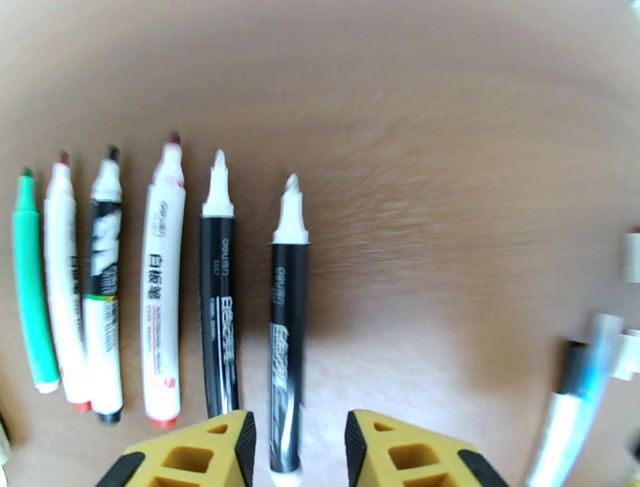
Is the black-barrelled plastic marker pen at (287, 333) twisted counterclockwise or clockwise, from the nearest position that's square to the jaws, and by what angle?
2 deg clockwise.
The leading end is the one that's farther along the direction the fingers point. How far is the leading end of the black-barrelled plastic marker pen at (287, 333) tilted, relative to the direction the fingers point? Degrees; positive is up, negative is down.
63
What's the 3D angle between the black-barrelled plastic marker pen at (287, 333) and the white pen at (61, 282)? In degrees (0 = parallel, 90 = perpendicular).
7 deg.
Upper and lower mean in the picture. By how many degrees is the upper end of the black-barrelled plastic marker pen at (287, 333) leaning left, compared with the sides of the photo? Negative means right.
-2
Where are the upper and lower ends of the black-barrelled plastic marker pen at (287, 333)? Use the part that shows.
(294, 174) and (283, 486)
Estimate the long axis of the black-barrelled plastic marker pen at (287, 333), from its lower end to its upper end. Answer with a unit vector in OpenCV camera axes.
[0.04, -1.00, 0.03]
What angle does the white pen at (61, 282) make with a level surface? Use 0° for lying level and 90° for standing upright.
2 deg.
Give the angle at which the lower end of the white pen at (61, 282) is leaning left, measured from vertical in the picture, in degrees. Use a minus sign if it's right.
-5
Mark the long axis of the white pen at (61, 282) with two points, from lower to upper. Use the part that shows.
(85, 411) and (63, 151)
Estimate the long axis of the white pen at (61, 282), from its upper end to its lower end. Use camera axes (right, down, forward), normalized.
[0.08, 1.00, -0.04]
